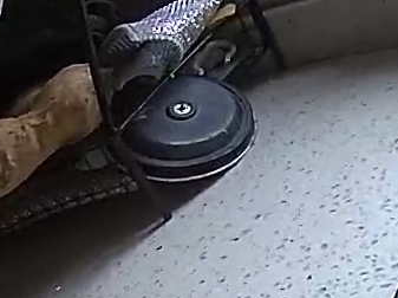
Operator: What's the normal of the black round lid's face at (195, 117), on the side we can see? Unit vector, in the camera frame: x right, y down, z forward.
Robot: [0.13, -0.69, -0.71]
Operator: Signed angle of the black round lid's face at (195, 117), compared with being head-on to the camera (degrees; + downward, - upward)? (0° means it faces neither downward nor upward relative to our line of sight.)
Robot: -46
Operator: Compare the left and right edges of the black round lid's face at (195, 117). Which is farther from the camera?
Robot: Right
